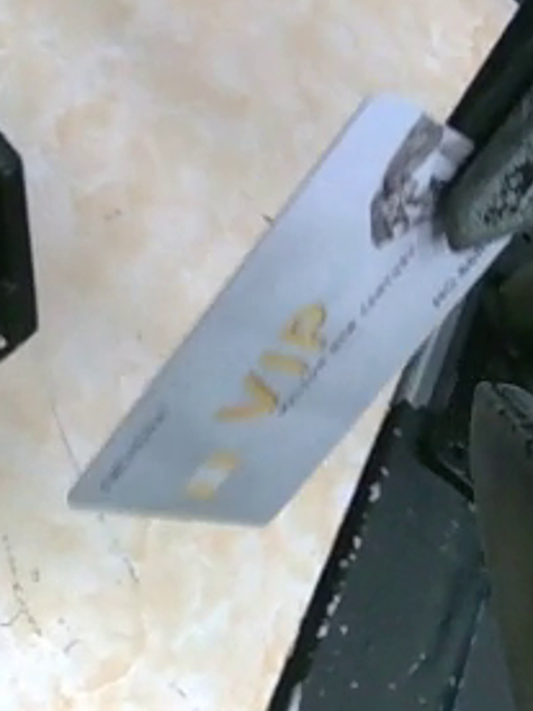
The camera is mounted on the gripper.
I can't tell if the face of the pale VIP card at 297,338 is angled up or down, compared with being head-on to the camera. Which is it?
down
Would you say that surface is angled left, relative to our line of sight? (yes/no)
no
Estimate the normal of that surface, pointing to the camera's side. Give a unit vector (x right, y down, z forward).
x=0.47, y=0.65, z=-0.59
